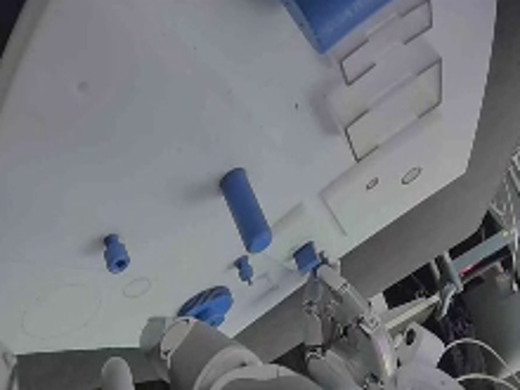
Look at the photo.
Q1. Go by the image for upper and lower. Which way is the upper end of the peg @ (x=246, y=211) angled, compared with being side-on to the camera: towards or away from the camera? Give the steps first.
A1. Ends: upper (x=228, y=171); lower (x=262, y=250)
Axis, lower to upper (right, down, forward): x=-0.42, y=-0.78, z=0.46
Result: away

